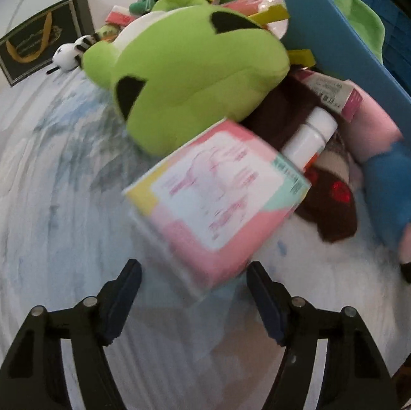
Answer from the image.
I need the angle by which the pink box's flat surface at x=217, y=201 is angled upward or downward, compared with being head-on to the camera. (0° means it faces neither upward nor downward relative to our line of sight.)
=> 19 degrees upward.
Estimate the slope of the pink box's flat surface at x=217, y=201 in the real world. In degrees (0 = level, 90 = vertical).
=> 7 degrees.
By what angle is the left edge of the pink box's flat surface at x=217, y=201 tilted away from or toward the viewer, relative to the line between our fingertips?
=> 3 degrees away from the viewer.
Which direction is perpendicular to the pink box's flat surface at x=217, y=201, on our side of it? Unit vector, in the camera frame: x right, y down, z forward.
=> x=0.03, y=-0.30, z=-0.95
